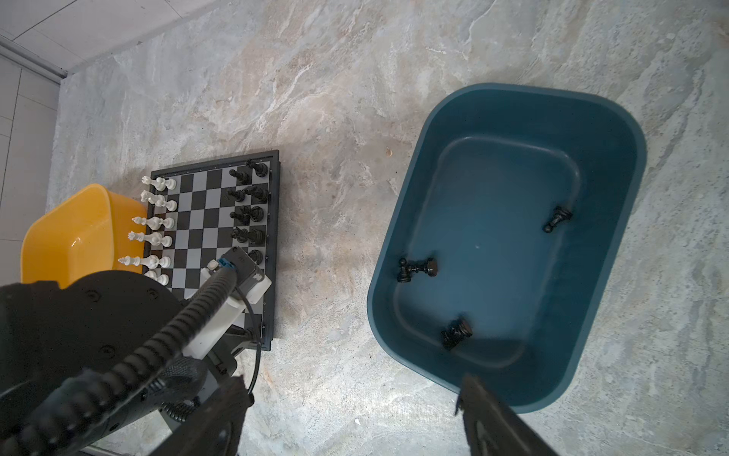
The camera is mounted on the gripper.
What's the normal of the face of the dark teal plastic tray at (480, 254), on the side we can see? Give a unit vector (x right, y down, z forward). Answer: (-0.29, -0.18, -0.94)
